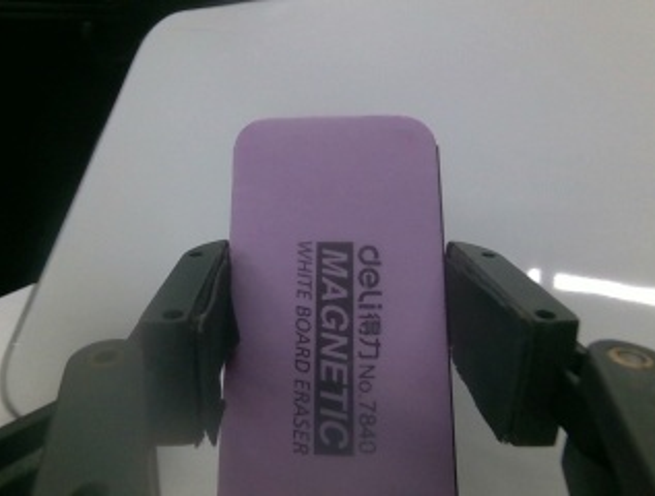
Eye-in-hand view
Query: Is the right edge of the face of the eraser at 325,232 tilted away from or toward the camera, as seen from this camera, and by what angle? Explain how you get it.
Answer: Normal (right, down, forward): [0.11, -0.10, -0.99]
Result: 6° away from the camera
